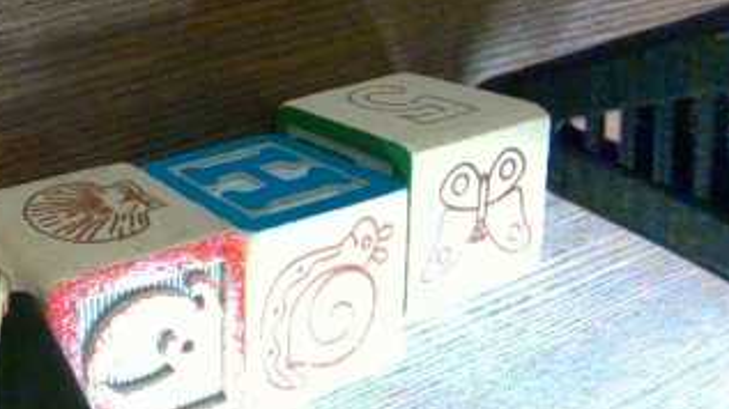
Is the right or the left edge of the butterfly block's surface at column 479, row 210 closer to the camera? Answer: left
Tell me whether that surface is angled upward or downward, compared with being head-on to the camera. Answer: down
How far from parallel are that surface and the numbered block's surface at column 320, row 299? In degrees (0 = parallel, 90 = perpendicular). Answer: 1 degree
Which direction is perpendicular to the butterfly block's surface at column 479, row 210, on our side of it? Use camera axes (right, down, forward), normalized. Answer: (0.70, 0.29, -0.65)
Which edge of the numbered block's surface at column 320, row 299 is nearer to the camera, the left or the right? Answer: left
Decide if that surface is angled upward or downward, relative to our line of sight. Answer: down
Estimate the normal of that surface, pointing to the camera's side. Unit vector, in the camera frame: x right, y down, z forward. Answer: (0.72, 0.29, -0.63)
